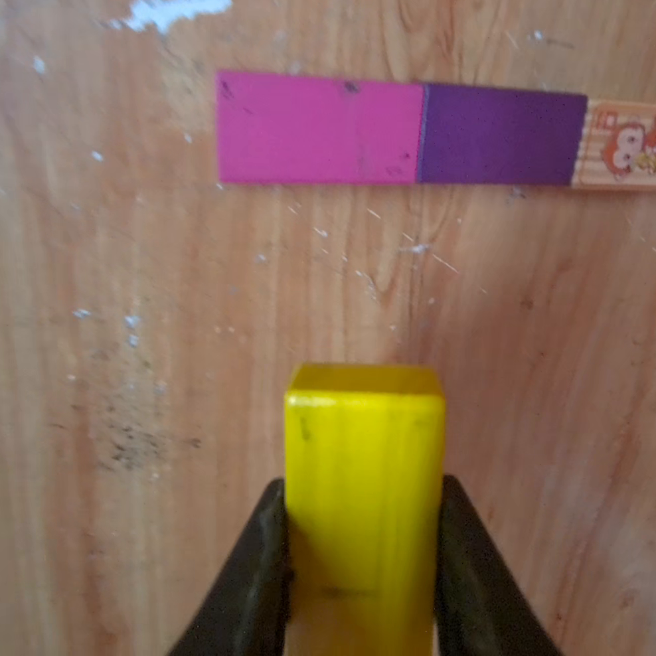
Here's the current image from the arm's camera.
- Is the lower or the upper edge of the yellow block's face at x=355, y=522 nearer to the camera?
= upper
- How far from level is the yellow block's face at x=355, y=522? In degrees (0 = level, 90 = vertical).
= 20 degrees
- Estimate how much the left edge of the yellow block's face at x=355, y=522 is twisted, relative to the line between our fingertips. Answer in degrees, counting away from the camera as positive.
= 2
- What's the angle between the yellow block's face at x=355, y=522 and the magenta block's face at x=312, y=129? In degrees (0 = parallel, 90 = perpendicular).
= 20 degrees
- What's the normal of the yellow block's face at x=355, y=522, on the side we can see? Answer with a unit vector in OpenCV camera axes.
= [-0.11, 0.33, -0.94]
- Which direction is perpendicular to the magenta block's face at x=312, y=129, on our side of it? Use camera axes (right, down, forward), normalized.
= [0.20, 0.48, -0.86]
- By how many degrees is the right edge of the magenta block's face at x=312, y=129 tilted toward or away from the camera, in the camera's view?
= away by 9 degrees
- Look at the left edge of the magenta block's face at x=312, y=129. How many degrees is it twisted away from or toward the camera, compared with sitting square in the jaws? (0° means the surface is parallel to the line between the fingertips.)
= toward by 16 degrees
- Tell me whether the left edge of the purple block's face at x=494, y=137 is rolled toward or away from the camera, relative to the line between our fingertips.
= toward
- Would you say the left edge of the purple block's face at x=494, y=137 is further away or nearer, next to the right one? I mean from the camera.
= nearer
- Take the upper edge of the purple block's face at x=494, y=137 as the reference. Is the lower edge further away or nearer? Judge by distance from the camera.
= further away
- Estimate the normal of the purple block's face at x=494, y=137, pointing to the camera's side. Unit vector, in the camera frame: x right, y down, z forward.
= [0.19, 0.50, -0.85]
